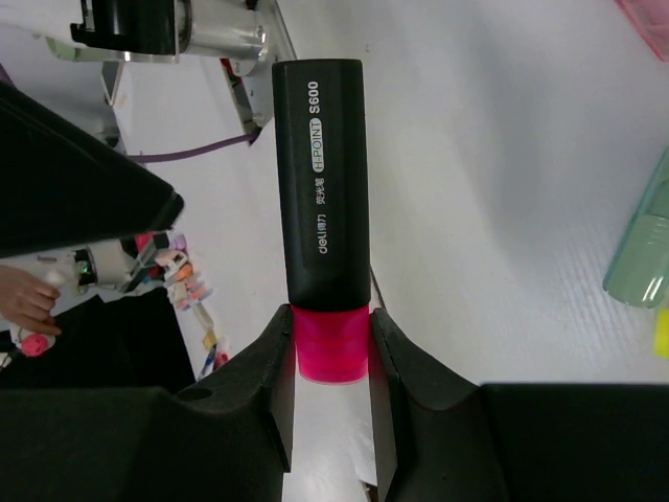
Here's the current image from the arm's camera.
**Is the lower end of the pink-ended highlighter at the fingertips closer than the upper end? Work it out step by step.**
Ends: lower 331,383; upper 322,59
Axis, upper to lower (right, down, forward): [0.02, 0.92, 0.38]
Result: No

